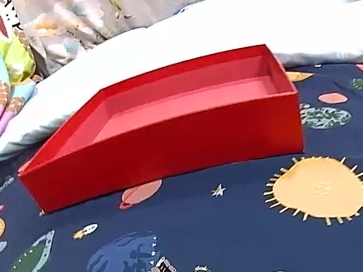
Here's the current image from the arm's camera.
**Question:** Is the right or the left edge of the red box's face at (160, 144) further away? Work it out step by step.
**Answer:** Normal (right, down, forward): x=-0.10, y=0.46, z=-0.88
Result: left

